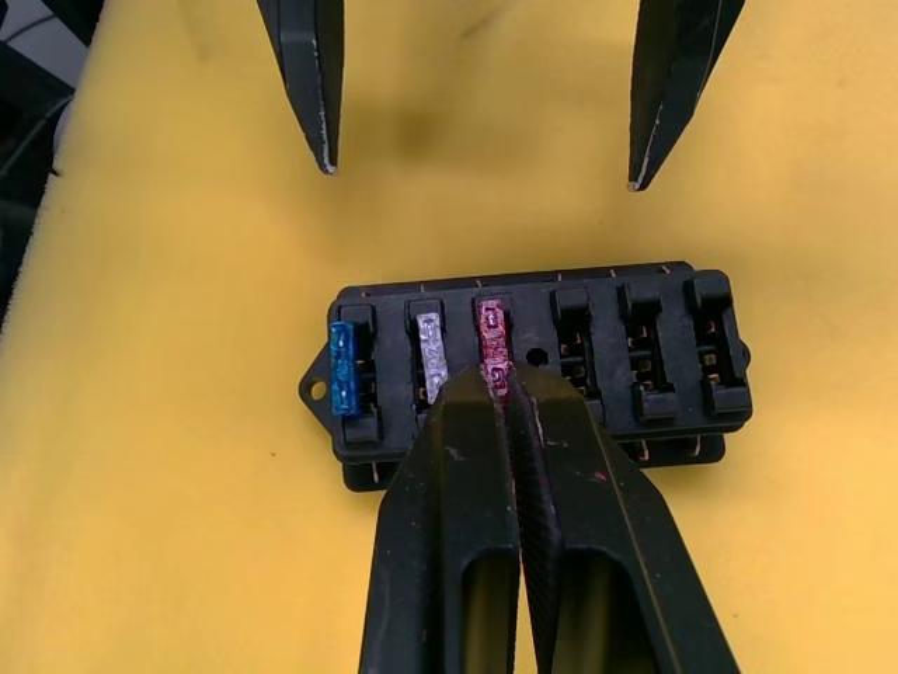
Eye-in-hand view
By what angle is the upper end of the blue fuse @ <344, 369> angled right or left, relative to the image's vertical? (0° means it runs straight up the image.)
4° left
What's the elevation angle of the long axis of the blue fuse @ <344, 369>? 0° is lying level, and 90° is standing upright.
3°
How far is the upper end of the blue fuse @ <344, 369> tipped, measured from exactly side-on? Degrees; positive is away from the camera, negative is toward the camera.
6
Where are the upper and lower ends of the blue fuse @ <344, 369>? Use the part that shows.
<341, 321> and <347, 417>
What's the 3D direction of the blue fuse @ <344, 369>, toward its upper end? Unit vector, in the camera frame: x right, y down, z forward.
[-0.09, -0.98, 0.15]
